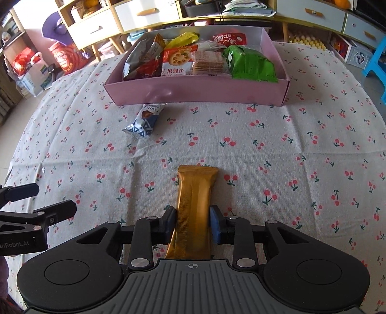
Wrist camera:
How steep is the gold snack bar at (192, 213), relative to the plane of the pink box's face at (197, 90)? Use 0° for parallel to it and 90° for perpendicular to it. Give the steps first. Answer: Ends: lower (189, 261); upper (196, 165)
Axis, upper to lower (right, down, forward): x=-0.07, y=0.85, z=-0.52
Other normal: x=-0.12, y=0.87, z=-0.47
Result: 85 deg
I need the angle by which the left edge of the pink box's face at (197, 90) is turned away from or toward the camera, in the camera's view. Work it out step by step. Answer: Normal (right, down, forward): x=-0.12, y=0.87, z=-0.47
Result: 8 deg away
